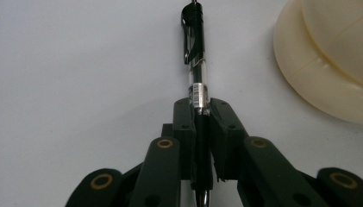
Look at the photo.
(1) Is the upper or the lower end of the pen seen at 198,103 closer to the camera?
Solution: The lower end
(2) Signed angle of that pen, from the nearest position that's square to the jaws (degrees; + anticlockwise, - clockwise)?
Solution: 2
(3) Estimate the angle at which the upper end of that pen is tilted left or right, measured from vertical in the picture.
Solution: 4 degrees left
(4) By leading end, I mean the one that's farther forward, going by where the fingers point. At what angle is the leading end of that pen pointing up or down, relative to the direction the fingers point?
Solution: 51 degrees up
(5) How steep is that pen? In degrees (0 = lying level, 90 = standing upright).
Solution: 2 degrees
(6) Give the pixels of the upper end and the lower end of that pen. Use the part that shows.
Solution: 191,1 and 205,206
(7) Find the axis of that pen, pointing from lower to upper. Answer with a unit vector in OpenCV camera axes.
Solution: [-0.03, -0.93, 0.37]
